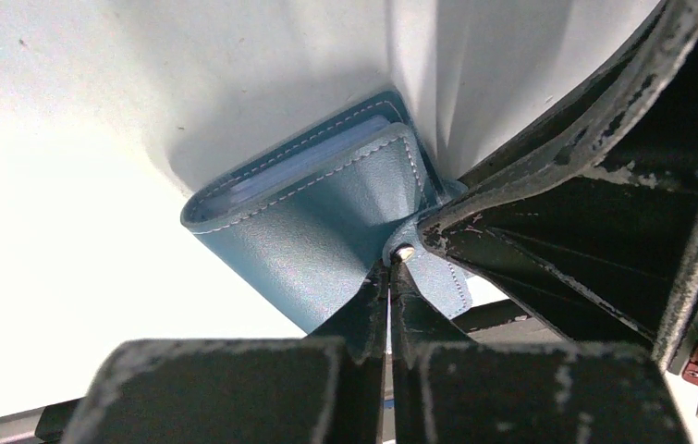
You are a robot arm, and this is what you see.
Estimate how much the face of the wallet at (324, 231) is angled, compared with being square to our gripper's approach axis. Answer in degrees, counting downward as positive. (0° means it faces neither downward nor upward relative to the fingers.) -11
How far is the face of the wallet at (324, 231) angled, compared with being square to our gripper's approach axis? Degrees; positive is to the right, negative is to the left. 18
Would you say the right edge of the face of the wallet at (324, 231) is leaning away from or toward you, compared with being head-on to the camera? Away
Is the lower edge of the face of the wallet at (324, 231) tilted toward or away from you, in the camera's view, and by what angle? 39° away
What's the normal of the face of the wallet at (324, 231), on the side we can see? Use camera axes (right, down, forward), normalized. [0.22, 0.60, -0.77]
